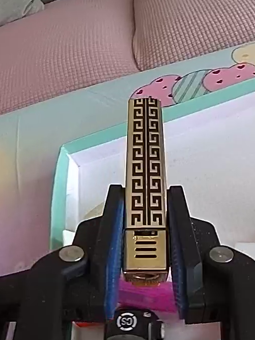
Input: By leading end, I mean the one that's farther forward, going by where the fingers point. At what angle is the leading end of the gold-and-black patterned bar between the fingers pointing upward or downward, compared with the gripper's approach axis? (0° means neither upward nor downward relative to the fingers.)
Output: 33° up
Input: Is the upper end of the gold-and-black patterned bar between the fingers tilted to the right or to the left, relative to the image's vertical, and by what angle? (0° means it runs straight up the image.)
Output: 1° left
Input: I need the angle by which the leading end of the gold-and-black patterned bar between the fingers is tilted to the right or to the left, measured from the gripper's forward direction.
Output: 0°
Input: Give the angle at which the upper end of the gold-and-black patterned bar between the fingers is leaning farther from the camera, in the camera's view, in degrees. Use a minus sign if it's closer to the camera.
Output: 31
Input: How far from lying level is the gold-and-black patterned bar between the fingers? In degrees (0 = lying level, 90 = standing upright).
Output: 7°
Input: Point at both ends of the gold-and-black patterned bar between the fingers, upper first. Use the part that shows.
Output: (x=145, y=94) and (x=147, y=285)
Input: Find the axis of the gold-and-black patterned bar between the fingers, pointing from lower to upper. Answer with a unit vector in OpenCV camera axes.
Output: [0.02, -0.85, 0.53]
